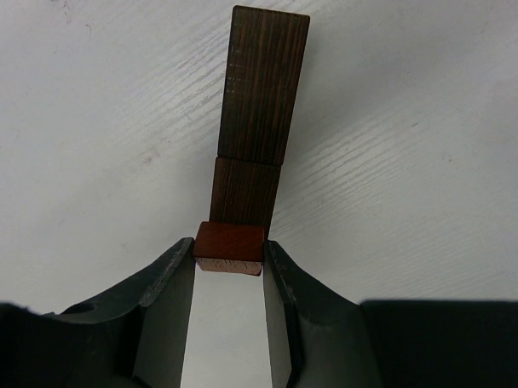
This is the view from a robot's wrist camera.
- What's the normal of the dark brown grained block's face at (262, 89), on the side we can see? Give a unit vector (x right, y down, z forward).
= x=-0.06, y=0.35, z=-0.94
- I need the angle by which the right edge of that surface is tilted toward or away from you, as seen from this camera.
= 3 deg toward.
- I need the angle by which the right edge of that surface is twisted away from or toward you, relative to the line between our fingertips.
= 6 deg toward.
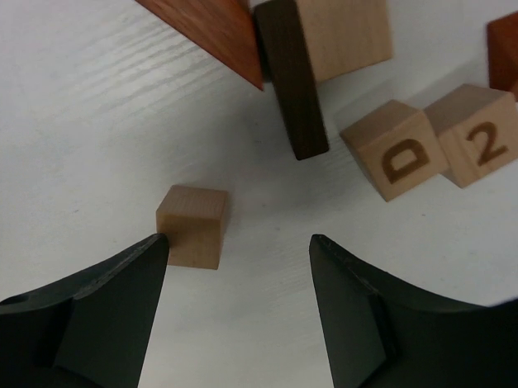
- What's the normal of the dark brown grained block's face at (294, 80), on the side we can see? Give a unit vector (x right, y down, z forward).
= x=0.02, y=0.41, z=-0.91
